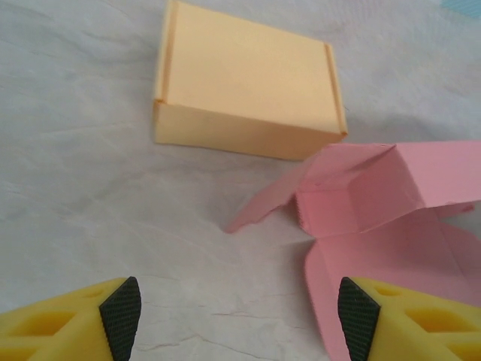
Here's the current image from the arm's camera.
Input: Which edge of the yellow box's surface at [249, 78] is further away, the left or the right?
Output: Right
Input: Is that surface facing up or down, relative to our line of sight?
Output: Up
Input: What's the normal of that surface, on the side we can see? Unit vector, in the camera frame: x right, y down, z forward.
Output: x=0.32, y=-0.36, z=-0.87
